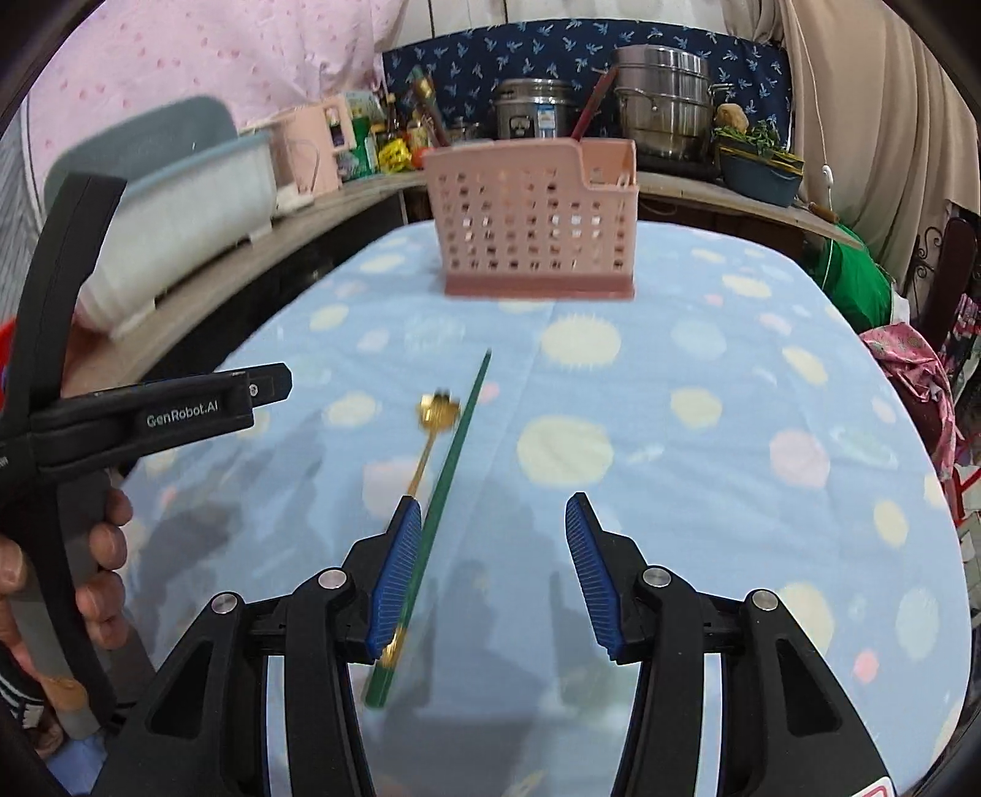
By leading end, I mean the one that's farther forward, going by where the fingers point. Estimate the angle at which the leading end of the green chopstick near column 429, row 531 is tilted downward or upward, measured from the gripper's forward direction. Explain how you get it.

Ends: upper column 488, row 349; lower column 377, row 709
Axis, lower to upper (right, down, forward): [0.18, -0.66, 0.73]
Fingers: [0.00, -0.22, 0.98]
Result: upward by 29 degrees

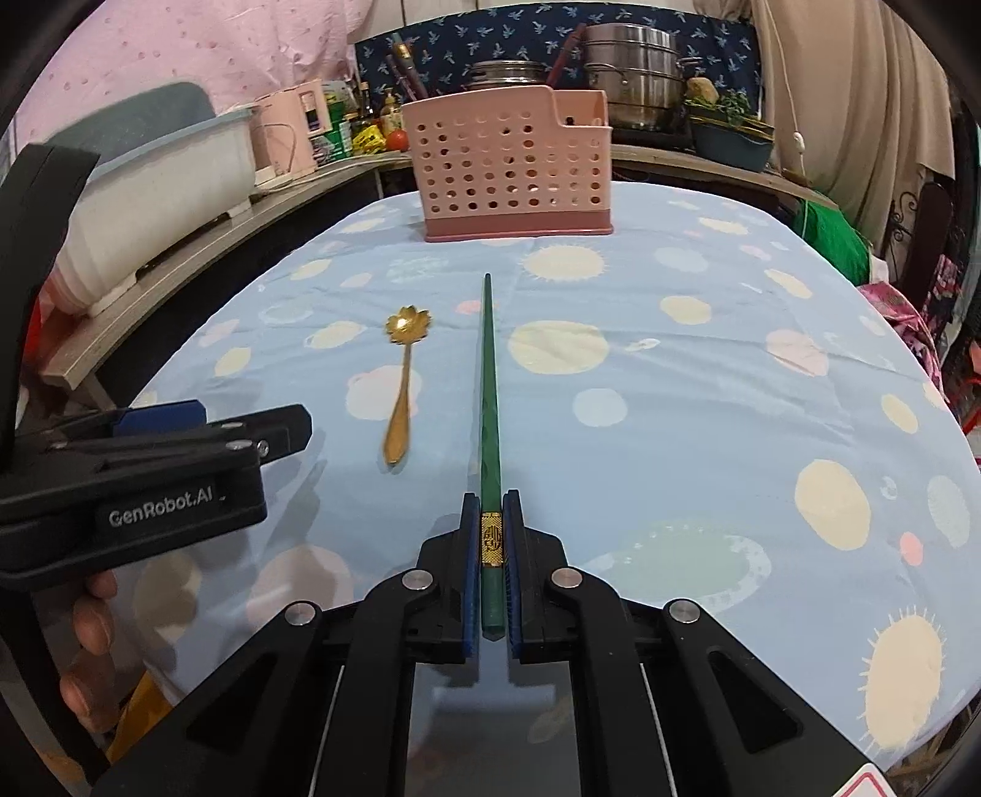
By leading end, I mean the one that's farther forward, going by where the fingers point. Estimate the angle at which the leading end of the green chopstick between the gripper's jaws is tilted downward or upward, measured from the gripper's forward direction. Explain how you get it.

Ends: upper column 486, row 273; lower column 494, row 639
Axis, lower to upper (right, down, forward): [-0.02, -0.59, 0.80]
Fingers: [0.00, -0.22, 0.98]
Result: upward by 24 degrees

